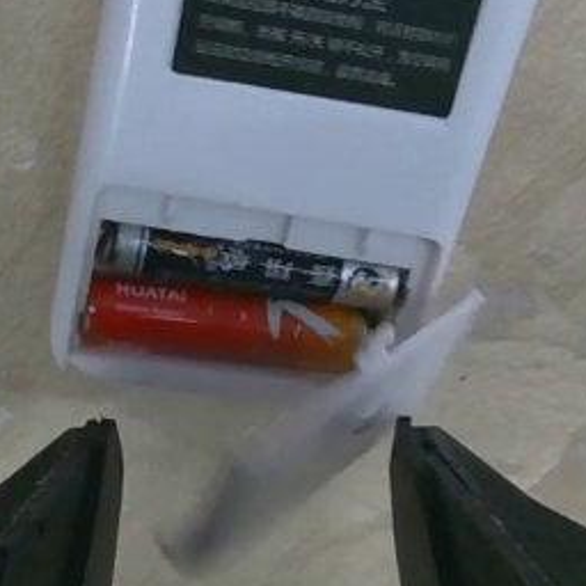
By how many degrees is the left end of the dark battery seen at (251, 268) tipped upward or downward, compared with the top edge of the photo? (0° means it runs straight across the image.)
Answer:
Upward by 8 deg
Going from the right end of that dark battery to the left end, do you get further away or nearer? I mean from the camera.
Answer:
Nearer
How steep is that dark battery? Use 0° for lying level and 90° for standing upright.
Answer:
1 deg
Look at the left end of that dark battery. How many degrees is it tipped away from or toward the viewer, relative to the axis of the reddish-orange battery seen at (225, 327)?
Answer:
Away from the viewer by 2 deg
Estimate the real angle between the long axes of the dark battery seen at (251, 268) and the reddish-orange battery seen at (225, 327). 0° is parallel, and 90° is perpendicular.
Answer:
2 deg
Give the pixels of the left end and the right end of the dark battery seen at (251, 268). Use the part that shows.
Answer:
(97, 245) and (405, 291)
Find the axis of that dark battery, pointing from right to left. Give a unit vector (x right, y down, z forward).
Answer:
(-0.97, -0.14, -0.21)
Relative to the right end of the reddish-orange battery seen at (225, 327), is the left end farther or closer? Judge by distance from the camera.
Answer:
Closer
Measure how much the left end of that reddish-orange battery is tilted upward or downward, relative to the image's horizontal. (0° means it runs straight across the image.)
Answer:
Upward by 9 deg
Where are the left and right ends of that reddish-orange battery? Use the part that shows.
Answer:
(83, 305) and (365, 348)
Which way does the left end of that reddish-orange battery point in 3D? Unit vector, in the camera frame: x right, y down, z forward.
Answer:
(-0.96, -0.15, -0.24)
